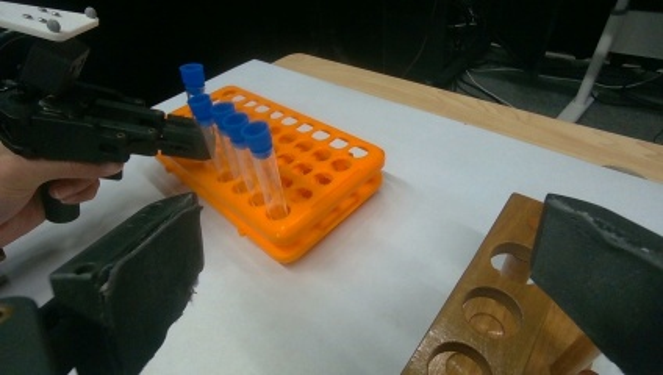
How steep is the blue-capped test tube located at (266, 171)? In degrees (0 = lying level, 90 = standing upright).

83 degrees

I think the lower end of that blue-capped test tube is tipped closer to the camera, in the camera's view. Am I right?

no

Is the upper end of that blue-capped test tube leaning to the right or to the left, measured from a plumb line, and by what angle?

1 degree right

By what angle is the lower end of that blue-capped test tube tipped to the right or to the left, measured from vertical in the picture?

15 degrees right

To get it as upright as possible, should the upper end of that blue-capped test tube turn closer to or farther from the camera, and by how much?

turn it 7 degrees farther from the camera

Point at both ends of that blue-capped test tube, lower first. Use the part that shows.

(280, 218) and (253, 122)

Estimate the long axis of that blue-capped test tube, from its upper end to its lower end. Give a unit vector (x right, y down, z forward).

[0.05, 0.66, 0.75]

